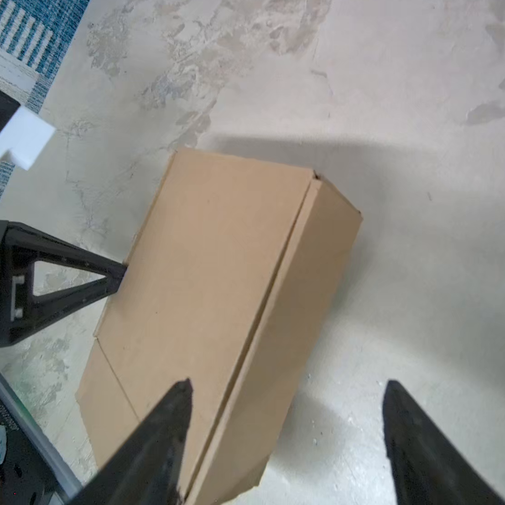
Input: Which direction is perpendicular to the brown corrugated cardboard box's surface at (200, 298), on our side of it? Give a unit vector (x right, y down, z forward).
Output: [-0.67, -0.24, -0.70]
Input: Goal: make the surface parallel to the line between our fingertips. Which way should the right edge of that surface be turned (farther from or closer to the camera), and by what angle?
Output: Turn it farther from the camera by 37°.
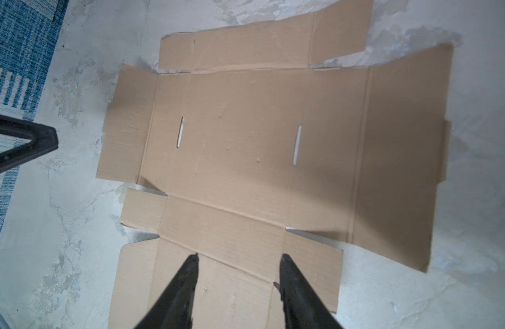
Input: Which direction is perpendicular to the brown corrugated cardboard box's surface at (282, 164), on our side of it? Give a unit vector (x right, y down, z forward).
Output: [-0.29, -0.11, -0.95]
